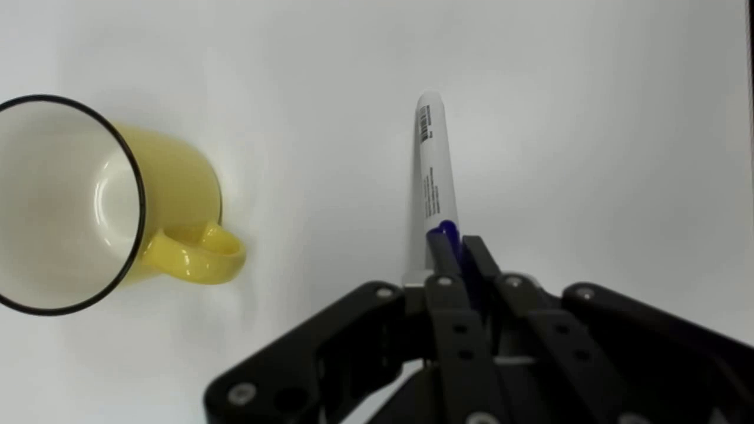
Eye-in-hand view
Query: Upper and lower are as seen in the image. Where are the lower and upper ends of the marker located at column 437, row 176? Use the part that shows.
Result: column 447, row 259 and column 427, row 91
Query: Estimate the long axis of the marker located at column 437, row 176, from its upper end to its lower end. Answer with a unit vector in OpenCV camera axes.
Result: [-0.03, 0.69, -0.72]
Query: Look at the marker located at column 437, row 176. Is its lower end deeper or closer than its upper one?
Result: Closer
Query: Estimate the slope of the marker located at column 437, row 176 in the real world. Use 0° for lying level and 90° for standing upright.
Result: 48°
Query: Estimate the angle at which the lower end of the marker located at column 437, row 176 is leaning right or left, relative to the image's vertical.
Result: 7° right
